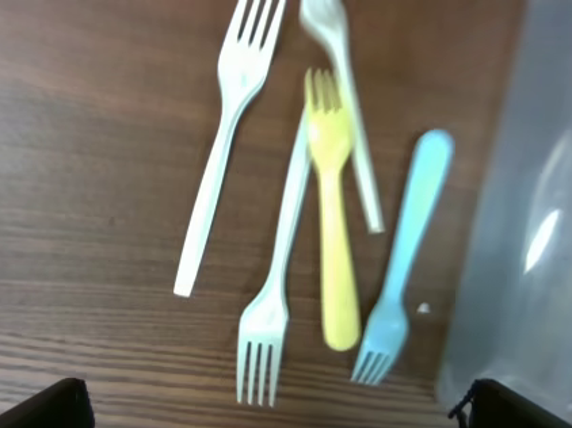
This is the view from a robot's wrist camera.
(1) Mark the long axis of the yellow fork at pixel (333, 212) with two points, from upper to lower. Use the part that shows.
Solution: (323, 69) and (342, 350)
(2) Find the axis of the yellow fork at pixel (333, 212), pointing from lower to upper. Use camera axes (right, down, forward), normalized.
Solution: [-0.07, -1.00, -0.01]
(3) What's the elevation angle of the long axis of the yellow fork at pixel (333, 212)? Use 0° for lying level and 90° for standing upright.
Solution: 0 degrees
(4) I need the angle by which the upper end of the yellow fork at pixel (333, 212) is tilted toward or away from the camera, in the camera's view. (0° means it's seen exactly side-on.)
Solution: 1 degree toward
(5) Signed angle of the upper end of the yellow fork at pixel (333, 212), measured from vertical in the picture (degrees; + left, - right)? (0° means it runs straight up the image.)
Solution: 4
